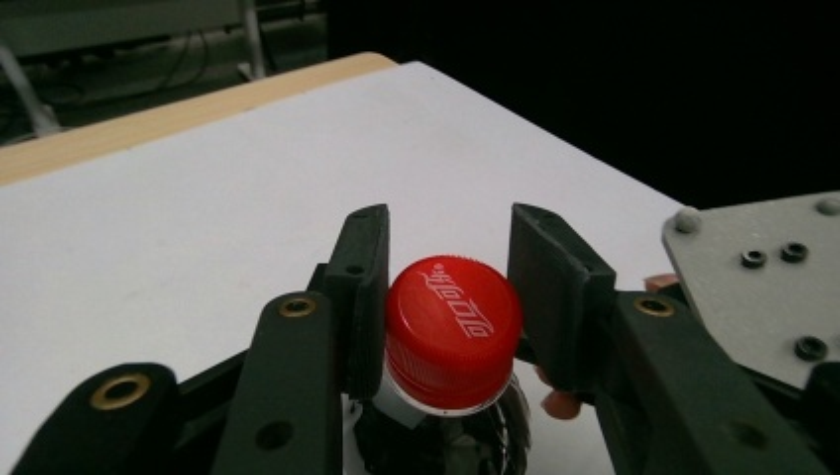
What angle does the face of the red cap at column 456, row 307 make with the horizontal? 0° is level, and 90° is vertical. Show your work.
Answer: Normal (right, down, forward): [0.07, -0.75, -0.66]
Up: [0.11, -0.69, -0.72]
Result: 5°
